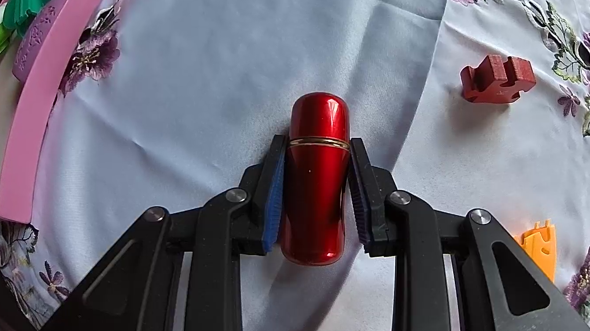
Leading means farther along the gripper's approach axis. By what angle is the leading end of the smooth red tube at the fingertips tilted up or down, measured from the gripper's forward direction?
up by 52°
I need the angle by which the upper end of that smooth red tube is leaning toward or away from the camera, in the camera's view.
away by 1°
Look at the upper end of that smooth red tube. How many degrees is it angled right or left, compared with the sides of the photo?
right by 4°
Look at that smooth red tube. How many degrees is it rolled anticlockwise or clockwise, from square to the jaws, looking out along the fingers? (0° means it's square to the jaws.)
clockwise by 5°
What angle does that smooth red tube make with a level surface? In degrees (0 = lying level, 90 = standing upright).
4°
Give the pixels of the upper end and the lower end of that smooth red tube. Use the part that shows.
(321, 92) and (308, 265)
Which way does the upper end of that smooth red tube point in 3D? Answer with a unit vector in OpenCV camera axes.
(0.09, -0.99, 0.07)
